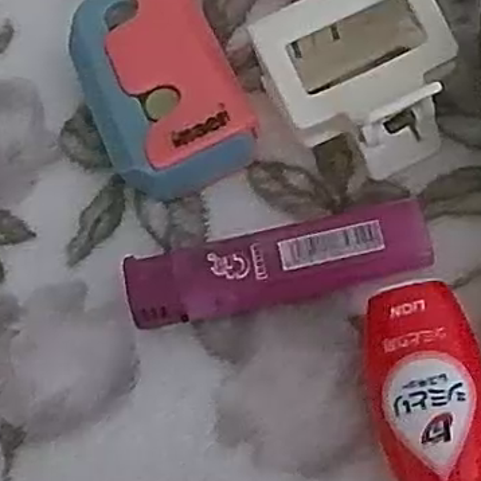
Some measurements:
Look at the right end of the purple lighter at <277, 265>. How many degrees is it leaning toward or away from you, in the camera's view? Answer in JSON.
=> {"direction": "toward", "degrees": 2}
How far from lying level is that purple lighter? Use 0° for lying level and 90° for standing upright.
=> 0°.
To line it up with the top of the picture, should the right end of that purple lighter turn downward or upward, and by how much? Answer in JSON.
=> {"turn": "down", "degrees": 14}
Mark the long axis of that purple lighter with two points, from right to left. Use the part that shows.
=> <426, 225> and <128, 302>
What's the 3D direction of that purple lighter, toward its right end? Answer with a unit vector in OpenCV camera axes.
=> x=0.97, y=-0.25, z=-0.08
